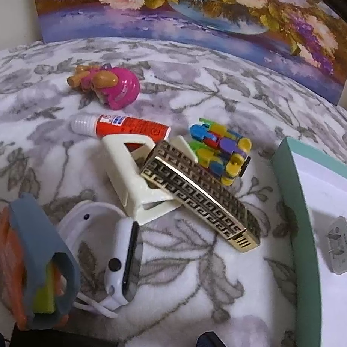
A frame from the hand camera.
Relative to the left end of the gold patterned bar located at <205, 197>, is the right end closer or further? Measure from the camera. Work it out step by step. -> Ends: right <257, 247>; left <148, 153>
Axis, left to right (right, down, forward): (0.78, 0.59, 0.21)
Result: Further
